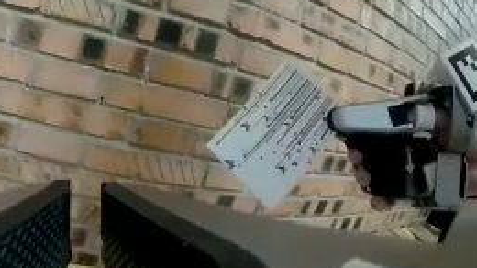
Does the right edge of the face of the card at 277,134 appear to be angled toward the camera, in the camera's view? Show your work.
Normal (right, down, forward): [0.18, -0.12, -0.98]
Result: no

